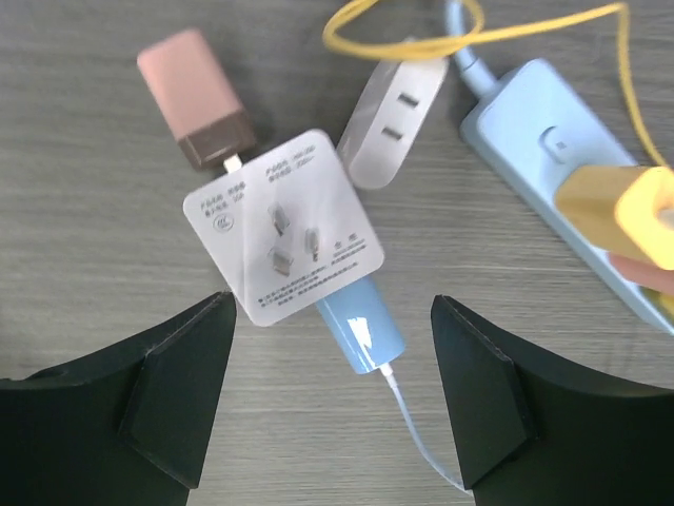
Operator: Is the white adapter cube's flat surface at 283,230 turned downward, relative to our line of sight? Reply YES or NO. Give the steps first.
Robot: Normal (right, down, forward): x=0.08, y=0.23, z=-0.97
Result: YES
